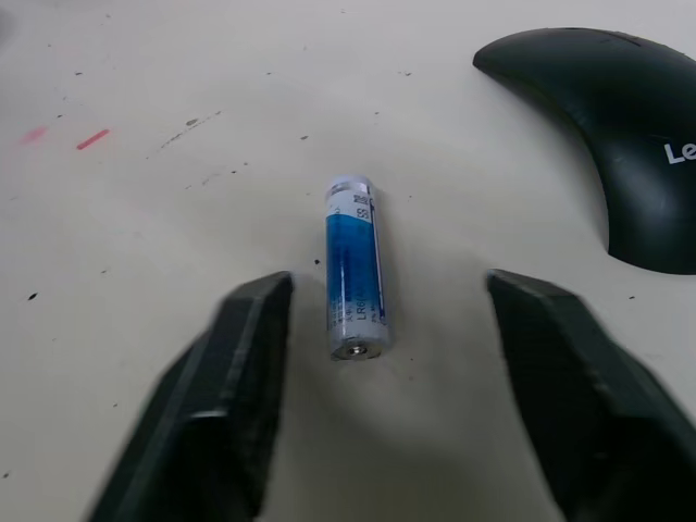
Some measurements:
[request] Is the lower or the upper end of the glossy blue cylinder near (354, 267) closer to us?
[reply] lower
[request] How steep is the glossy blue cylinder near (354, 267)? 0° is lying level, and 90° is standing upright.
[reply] 2°
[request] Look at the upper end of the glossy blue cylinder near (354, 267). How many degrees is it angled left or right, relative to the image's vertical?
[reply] left by 4°
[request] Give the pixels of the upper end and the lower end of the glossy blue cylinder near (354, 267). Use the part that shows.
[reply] (349, 176) and (360, 359)
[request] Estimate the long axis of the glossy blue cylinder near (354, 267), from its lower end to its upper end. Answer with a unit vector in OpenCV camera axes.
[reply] [-0.04, -0.80, 0.59]
